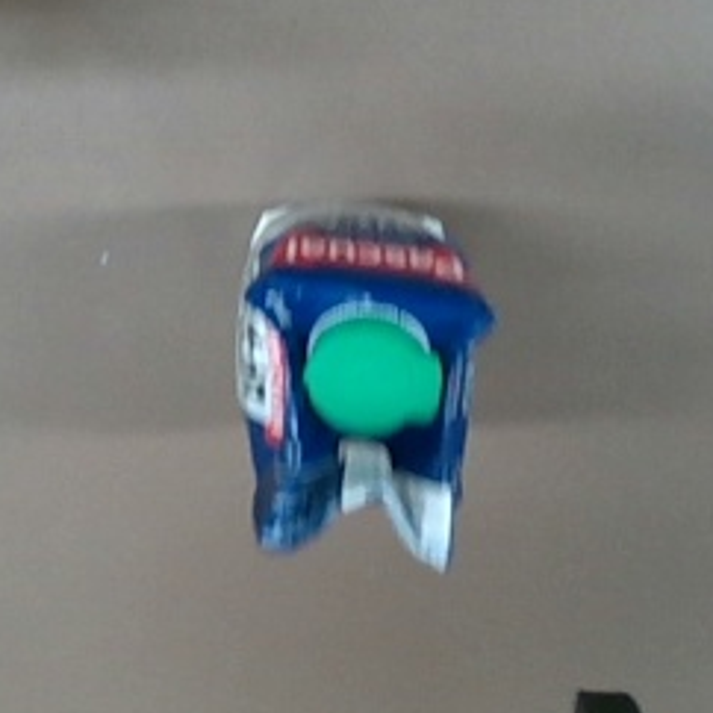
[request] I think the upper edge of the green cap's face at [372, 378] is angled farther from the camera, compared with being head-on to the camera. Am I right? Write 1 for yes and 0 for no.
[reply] 0
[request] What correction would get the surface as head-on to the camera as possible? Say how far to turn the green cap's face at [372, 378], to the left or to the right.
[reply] Turn it 3 deg to the left
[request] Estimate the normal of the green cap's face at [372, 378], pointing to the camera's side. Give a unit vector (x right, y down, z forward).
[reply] [0.03, 0.25, -0.97]
